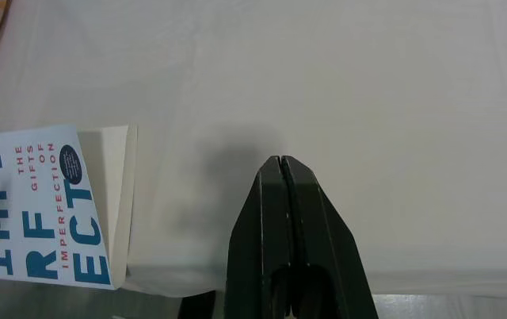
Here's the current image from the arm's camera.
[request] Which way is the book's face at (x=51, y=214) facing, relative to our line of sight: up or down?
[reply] Down.
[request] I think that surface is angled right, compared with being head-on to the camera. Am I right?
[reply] Nope.
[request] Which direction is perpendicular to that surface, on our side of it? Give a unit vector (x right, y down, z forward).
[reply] x=-0.36, y=0.16, z=-0.92
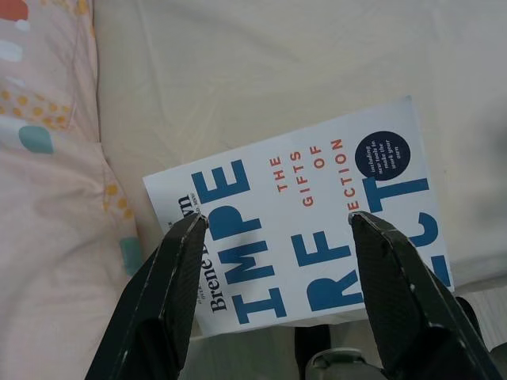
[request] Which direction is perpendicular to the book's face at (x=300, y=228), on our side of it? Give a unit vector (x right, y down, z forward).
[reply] x=-0.12, y=0.13, z=-0.98
